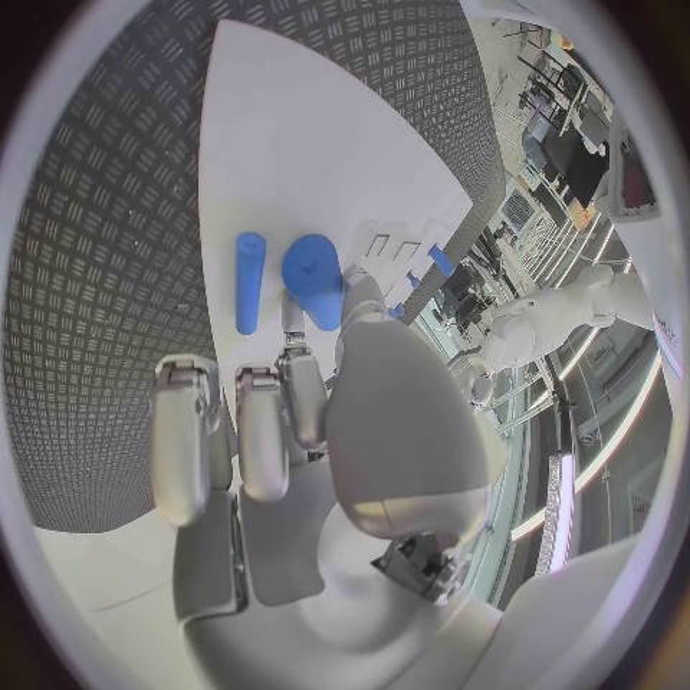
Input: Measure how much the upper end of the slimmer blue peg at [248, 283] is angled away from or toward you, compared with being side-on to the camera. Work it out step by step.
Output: Ends: upper [252, 232]; lower [246, 334]
Axis, lower to upper (right, down, forward): (0.38, -0.62, -0.69)
Result: toward by 40°
